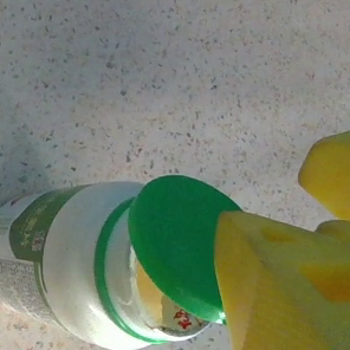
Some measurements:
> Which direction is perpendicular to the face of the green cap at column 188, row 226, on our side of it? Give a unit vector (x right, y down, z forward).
x=0.52, y=-0.48, z=-0.71
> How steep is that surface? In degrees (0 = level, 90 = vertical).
23°
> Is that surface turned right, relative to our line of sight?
yes
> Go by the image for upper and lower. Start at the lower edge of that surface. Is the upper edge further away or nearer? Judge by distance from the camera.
further away
